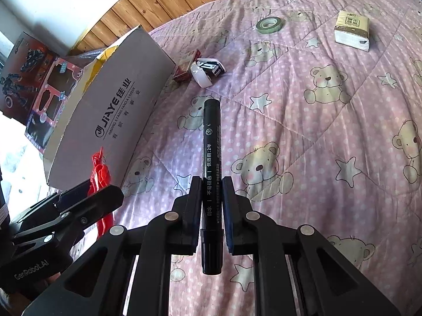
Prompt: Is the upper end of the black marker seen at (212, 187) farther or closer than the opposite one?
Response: Farther.

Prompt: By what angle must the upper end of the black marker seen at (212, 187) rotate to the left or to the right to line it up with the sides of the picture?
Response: 0°.

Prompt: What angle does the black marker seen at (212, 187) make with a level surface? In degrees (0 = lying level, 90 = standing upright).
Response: 5°.

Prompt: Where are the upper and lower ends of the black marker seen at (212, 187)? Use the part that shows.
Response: (212, 98) and (211, 274)

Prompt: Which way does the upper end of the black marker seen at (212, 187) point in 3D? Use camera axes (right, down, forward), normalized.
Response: [0.00, -0.95, 0.30]

